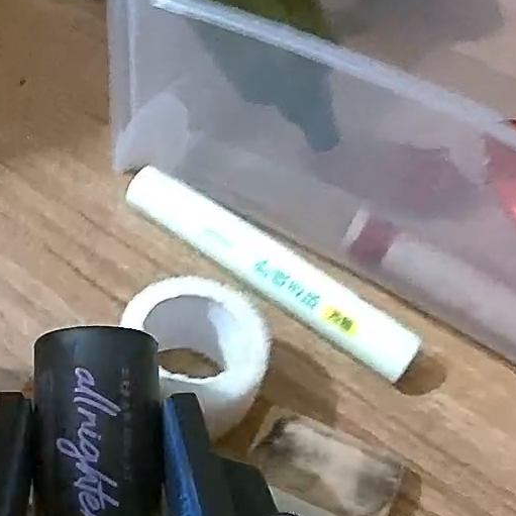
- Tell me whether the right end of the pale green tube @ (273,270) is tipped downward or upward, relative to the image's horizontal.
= downward
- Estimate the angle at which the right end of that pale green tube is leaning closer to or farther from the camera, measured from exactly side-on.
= 17° closer to the camera
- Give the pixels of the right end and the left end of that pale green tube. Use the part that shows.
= (411,365) and (132,178)
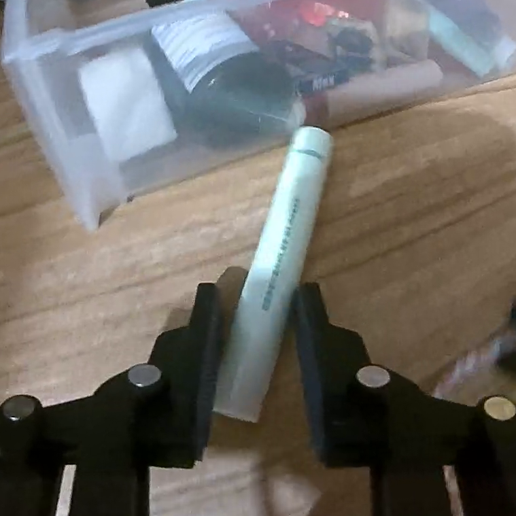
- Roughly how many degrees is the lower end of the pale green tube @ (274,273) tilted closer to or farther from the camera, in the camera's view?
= 23° closer to the camera
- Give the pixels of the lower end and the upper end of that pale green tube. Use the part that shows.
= (228,416) and (316,128)
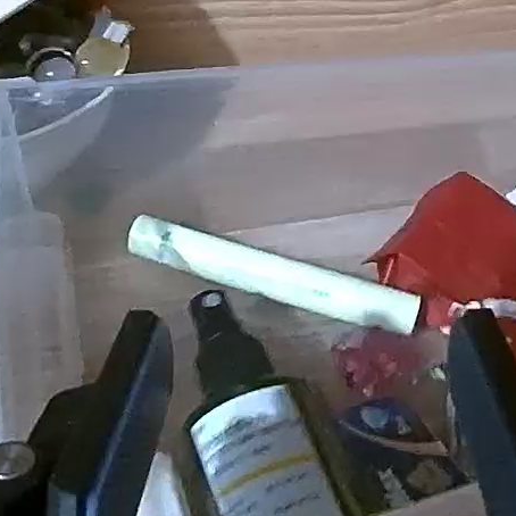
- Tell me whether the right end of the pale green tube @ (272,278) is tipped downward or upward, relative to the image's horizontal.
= downward
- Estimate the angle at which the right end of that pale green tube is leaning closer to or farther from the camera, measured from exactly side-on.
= 8° closer to the camera
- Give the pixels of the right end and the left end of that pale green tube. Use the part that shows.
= (419,318) and (127,233)
